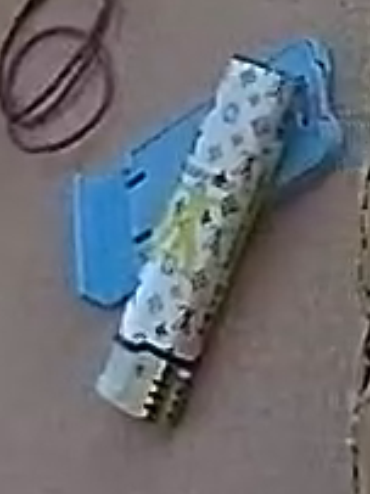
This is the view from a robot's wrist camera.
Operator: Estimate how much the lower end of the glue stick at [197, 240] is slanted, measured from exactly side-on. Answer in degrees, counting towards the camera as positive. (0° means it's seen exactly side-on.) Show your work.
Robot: Ends: lower [134, 417]; upper [266, 65]
Axis, upper to lower (right, down, forward): [-0.36, 0.93, 0.05]
Result: -3
